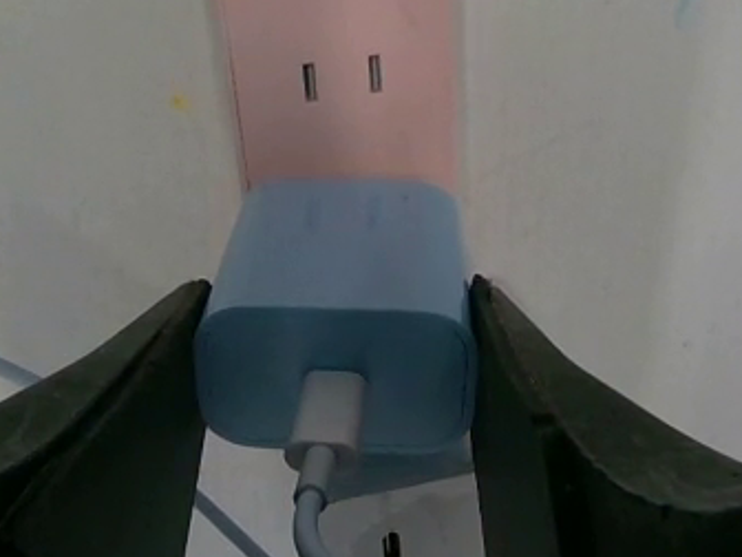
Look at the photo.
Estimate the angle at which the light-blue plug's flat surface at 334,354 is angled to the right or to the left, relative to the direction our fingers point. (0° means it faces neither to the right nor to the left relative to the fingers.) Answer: to the left by 3°
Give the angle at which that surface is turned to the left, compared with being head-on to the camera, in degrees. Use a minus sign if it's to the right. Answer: 6
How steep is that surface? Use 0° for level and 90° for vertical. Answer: 15°
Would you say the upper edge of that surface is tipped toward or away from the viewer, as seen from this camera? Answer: toward the viewer
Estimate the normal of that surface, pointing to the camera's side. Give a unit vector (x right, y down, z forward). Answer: (-0.05, 0.46, -0.89)
